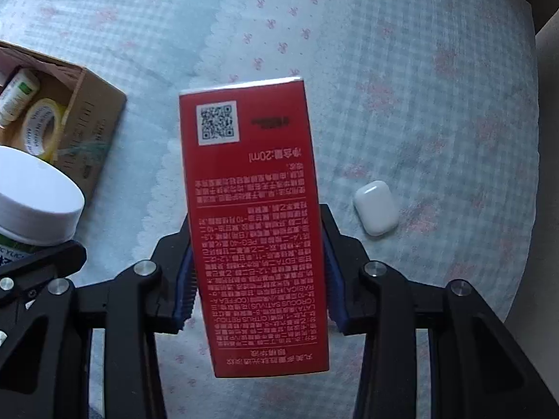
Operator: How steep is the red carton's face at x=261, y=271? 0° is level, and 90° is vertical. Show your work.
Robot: Normal (right, down, forward): (0.03, 0.07, -1.00)
Up: (-0.04, 0.04, -1.00)
Result: 5 degrees.
